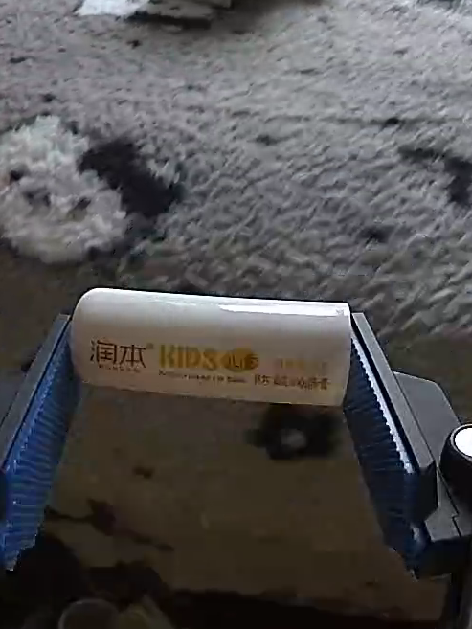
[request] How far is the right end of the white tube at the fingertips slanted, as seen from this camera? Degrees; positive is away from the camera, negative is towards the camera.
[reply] -8
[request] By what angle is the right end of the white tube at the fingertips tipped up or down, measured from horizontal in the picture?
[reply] Down by 5 degrees.
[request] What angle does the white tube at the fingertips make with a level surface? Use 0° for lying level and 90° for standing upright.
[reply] 4 degrees.
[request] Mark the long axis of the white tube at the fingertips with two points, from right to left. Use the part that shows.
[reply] [350, 358] and [71, 335]
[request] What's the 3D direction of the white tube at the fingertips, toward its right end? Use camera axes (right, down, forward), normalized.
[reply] [0.99, 0.07, -0.09]
